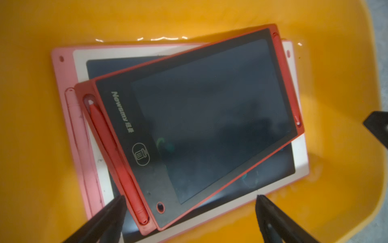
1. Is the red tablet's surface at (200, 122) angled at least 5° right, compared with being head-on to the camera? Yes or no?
yes
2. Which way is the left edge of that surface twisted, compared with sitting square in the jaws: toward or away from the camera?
toward
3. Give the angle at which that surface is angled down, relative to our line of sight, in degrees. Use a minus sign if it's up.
0
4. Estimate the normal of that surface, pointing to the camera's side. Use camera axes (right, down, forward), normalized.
x=0.32, y=-0.01, z=-0.95
